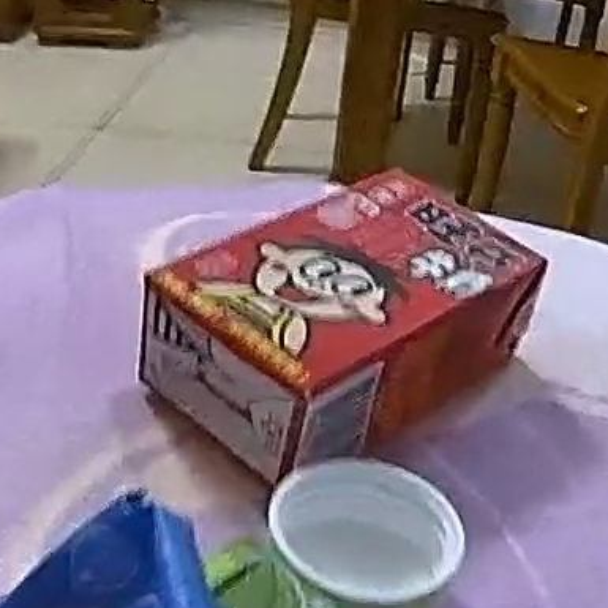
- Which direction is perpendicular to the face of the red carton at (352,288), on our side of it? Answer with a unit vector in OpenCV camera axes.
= x=0.14, y=-0.79, z=-0.60
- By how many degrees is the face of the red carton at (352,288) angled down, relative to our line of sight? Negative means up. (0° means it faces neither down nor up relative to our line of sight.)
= -54
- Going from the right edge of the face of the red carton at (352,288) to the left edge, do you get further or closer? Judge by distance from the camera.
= Closer.
